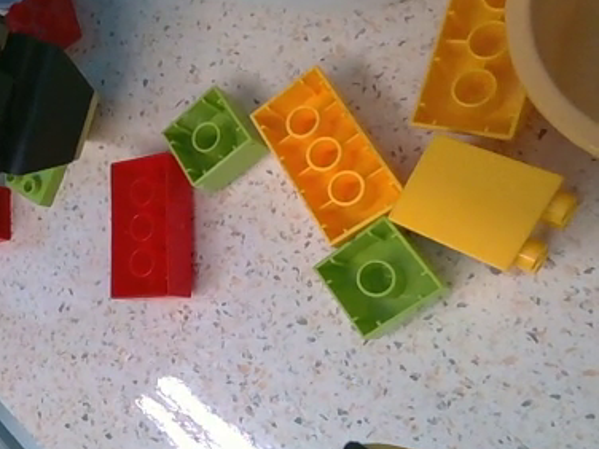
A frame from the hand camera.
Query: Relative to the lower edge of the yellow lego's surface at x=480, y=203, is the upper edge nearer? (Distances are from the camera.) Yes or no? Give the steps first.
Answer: Normal (right, down, forward): [-0.35, -0.12, -0.93]
Result: No.
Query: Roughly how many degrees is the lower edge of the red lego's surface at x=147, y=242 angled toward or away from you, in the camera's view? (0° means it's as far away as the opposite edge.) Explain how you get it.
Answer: Normal (right, down, forward): [-0.33, -0.15, -0.93]
Result: Toward by 8 degrees.
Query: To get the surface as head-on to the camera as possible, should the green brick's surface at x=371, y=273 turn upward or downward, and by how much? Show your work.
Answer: Normal (right, down, forward): [-0.24, -0.19, -0.95]
Result: Turn it down by 7 degrees.
